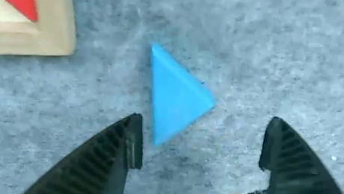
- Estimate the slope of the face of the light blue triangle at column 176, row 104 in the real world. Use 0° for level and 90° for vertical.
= 3°
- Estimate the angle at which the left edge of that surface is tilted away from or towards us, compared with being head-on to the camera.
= towards us by 3°
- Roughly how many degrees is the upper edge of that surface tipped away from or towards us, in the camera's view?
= towards us by 34°
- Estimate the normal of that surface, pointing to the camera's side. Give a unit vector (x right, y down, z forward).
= x=0.03, y=0.54, z=-0.84
